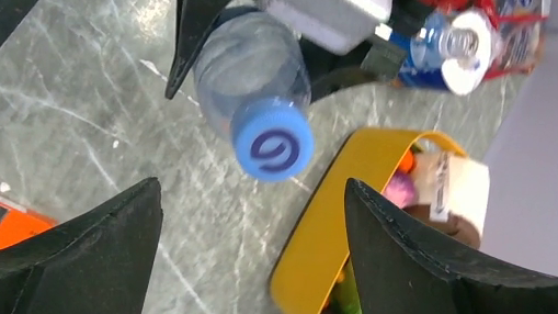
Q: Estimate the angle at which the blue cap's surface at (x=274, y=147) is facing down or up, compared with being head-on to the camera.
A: 26 degrees down
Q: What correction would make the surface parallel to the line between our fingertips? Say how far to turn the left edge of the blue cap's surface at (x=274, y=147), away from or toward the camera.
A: turn it 7 degrees away from the camera
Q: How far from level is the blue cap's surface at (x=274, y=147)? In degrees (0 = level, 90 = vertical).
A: 28 degrees
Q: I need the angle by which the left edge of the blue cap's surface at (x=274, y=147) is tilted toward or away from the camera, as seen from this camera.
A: 8 degrees toward
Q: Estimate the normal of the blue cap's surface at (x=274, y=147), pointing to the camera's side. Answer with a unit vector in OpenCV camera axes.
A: [0.13, 0.46, -0.88]
